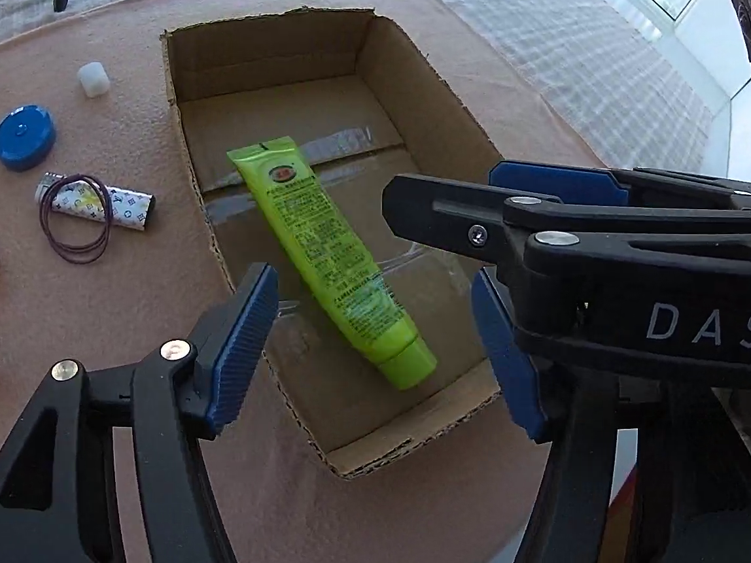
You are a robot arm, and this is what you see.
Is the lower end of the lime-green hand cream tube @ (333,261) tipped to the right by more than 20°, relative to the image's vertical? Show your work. Ends: lower (417,383); upper (256,135)
Result: yes
